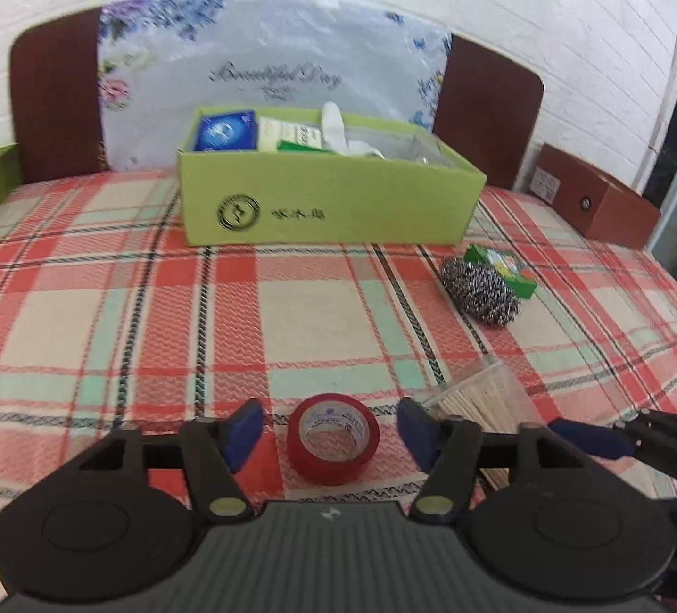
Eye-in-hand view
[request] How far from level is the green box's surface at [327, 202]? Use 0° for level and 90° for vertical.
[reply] 89 degrees
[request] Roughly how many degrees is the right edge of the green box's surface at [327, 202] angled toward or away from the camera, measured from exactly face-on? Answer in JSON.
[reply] {"direction": "away", "degrees": 15}
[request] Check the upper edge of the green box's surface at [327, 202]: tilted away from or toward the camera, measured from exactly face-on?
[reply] toward
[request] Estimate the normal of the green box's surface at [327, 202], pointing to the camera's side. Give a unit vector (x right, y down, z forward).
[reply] (0.24, 0.71, -0.66)
